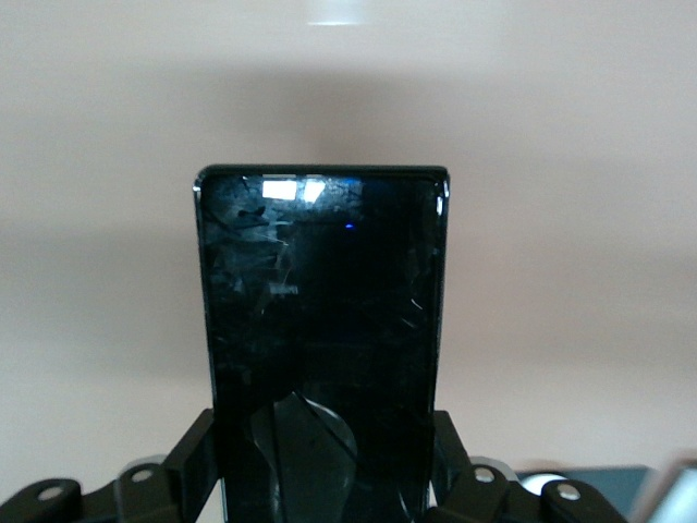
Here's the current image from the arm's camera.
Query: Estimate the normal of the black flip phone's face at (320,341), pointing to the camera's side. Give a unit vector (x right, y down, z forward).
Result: [-0.04, 0.22, -0.97]
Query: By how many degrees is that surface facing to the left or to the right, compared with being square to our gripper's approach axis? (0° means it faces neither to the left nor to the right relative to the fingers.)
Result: 2° left
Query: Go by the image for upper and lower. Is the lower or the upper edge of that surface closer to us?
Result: Upper
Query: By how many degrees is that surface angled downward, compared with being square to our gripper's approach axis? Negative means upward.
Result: 9
